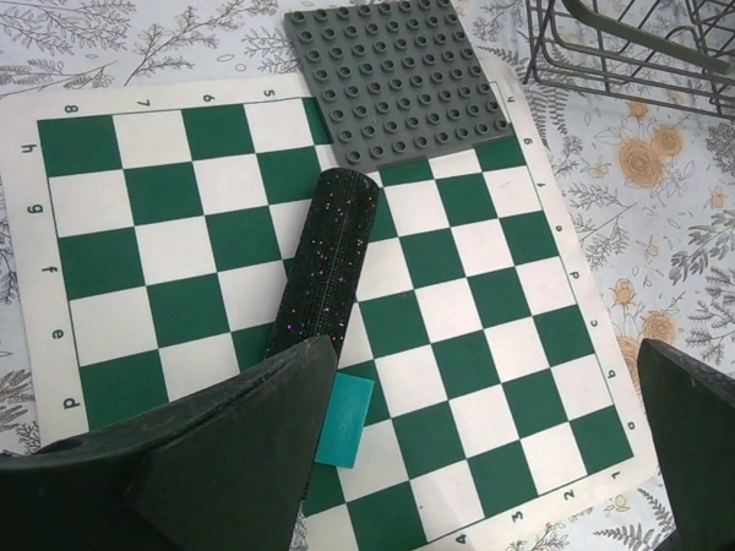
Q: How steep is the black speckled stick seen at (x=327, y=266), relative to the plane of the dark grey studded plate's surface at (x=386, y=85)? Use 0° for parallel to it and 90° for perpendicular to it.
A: 0 degrees.
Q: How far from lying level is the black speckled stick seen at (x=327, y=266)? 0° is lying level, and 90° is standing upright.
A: 0 degrees.
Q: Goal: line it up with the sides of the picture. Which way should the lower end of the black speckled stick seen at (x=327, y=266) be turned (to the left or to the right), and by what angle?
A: Turn it 15 degrees right.
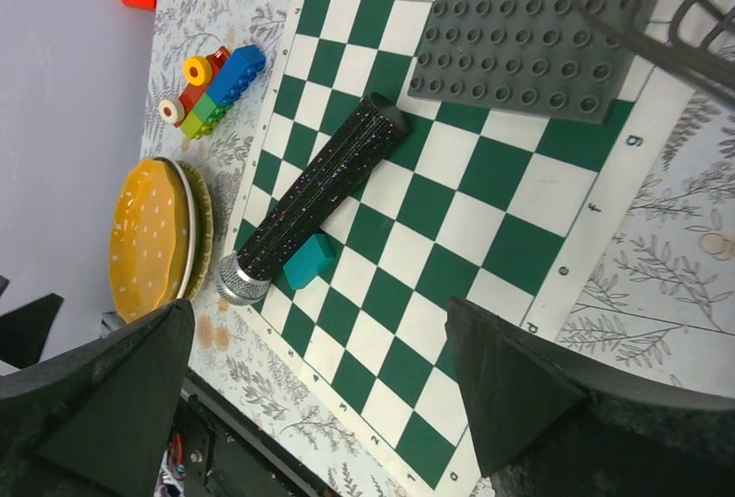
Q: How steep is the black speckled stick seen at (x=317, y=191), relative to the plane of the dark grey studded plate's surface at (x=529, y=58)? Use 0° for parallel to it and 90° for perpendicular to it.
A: 1 degree.
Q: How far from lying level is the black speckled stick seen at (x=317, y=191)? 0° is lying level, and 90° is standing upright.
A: 1 degree.
